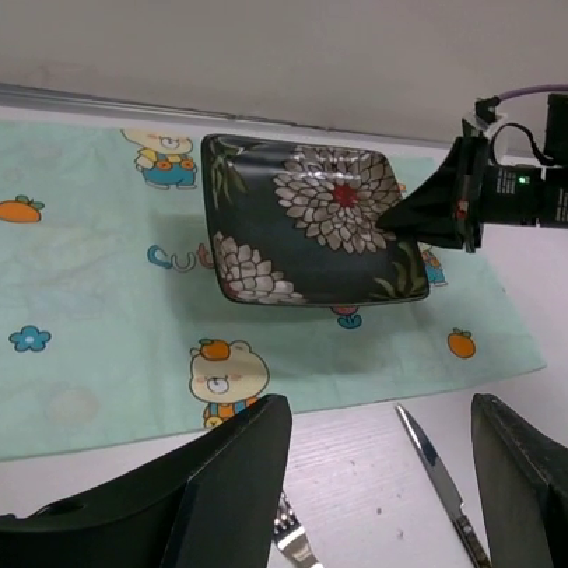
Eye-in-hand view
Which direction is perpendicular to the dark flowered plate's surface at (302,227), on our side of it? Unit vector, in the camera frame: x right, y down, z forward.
(0.28, -0.51, -0.81)
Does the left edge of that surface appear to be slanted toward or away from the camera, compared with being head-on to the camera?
Toward.
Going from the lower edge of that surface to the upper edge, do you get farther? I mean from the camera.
Yes.
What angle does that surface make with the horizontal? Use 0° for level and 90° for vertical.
8 degrees.
